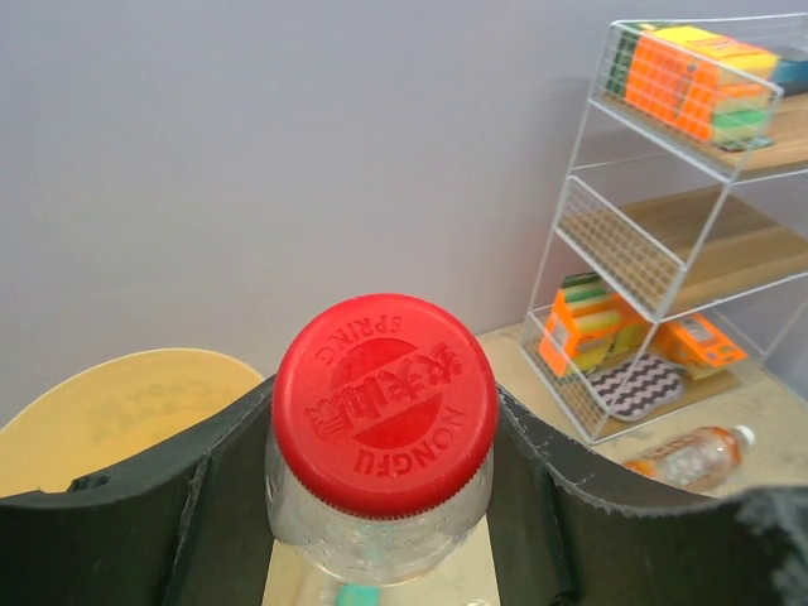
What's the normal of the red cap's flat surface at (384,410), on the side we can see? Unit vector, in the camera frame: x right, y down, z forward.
(0.01, -0.57, -0.82)
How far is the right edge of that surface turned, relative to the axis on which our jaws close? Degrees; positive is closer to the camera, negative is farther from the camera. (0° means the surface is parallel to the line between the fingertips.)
-1
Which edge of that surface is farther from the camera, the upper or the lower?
The upper edge.
